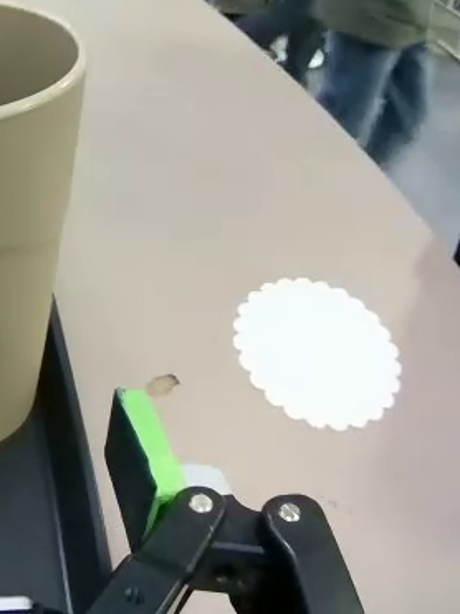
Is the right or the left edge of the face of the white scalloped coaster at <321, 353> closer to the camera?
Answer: left
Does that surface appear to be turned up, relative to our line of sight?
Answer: yes
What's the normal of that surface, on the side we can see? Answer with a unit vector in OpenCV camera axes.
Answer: (0.26, -0.68, -0.69)
